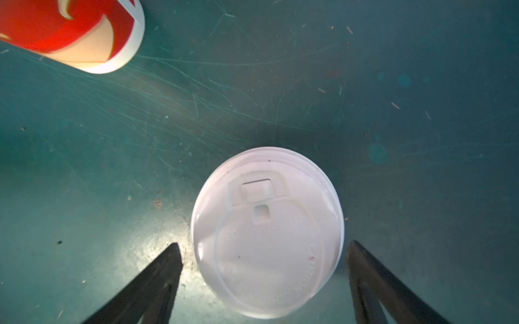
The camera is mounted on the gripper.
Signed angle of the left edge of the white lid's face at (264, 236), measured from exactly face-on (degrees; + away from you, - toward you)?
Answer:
-2
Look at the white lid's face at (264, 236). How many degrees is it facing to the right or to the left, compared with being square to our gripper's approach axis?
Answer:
0 deg
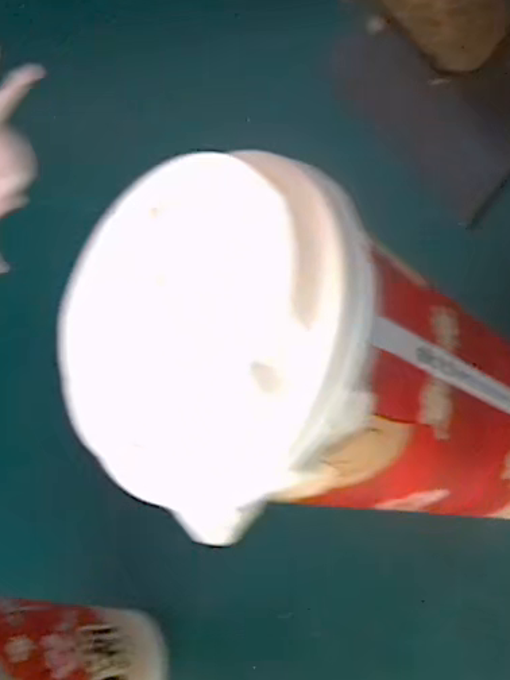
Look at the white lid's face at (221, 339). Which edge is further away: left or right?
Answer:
the left edge
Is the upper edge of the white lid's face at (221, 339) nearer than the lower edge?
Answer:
no
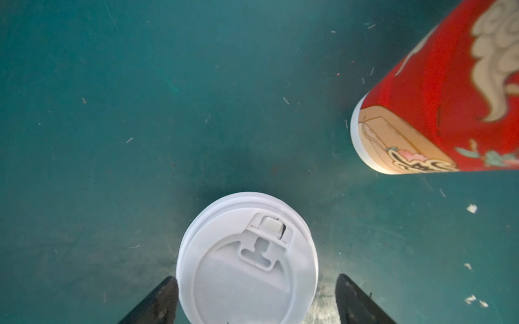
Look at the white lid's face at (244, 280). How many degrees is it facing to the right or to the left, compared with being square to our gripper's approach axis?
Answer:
4 deg to the right
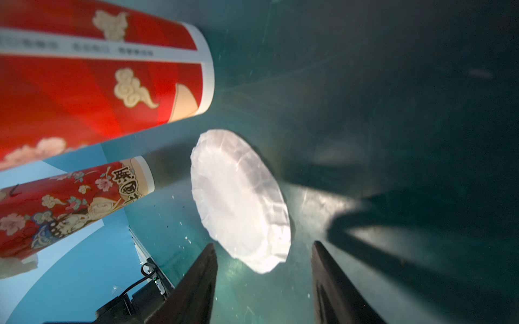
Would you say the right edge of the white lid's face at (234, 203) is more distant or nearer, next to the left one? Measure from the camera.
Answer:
nearer
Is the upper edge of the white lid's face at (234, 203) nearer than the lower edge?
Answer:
yes
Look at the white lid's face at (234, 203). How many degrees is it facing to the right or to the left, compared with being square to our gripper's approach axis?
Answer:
40 deg to the left
